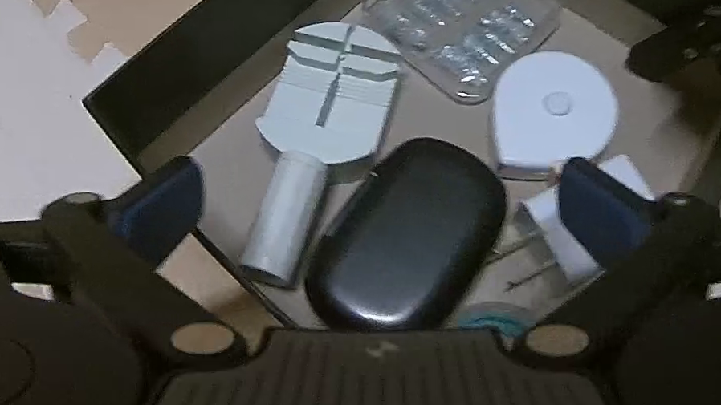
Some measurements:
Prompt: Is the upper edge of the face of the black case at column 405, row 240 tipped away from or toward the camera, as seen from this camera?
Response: away from the camera

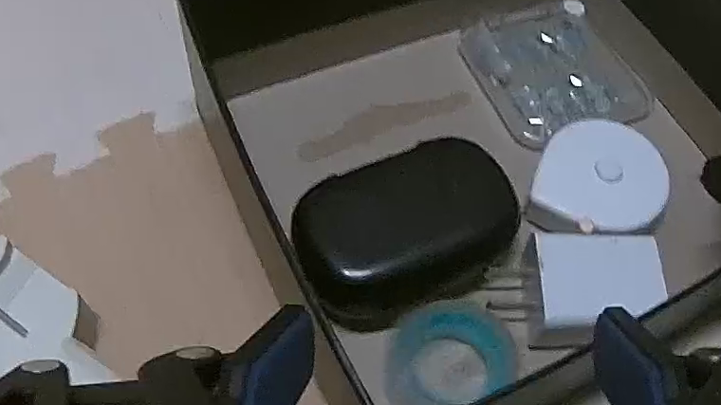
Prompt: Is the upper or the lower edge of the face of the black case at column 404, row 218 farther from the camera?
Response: the upper edge

